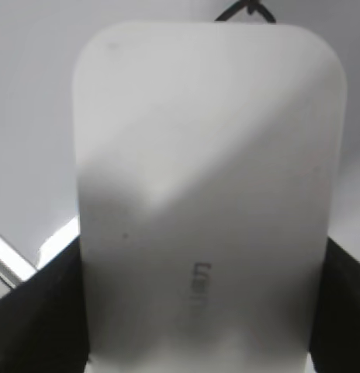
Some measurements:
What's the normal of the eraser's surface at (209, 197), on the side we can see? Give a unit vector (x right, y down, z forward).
[-0.04, 0.28, -0.96]

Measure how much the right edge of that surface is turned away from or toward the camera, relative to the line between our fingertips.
1 degree toward

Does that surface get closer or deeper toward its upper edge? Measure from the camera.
closer

